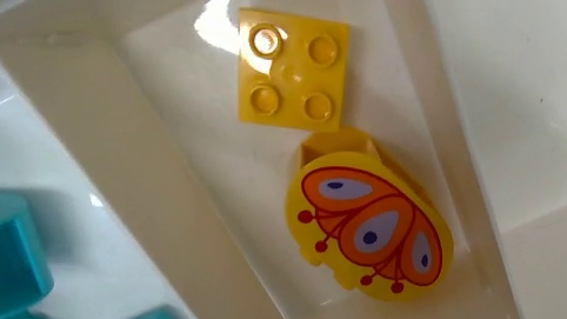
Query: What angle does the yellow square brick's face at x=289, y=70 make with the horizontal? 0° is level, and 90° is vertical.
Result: 1 degree.
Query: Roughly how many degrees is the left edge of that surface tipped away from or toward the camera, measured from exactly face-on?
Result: 4 degrees away from the camera.
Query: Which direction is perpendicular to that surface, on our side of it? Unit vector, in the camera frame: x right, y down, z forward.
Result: [-0.08, 0.26, -0.96]
